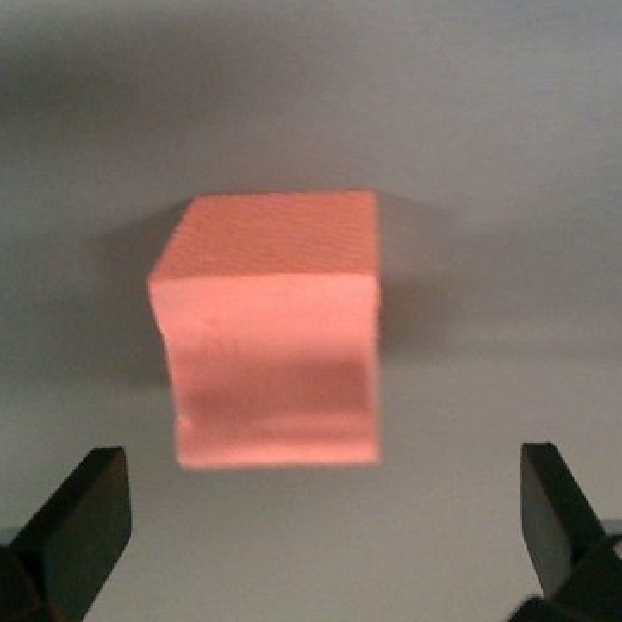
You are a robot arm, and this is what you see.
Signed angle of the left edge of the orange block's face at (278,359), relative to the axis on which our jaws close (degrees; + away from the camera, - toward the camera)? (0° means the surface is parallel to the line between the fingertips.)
1
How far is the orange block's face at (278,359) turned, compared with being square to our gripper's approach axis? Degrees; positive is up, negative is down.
-12
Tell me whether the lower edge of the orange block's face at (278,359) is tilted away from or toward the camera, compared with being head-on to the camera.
away from the camera
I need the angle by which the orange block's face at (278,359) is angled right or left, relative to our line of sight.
9 degrees left
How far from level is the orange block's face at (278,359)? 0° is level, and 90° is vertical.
4 degrees
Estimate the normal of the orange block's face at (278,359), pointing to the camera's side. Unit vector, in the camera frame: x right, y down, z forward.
x=-0.09, y=0.46, z=-0.88
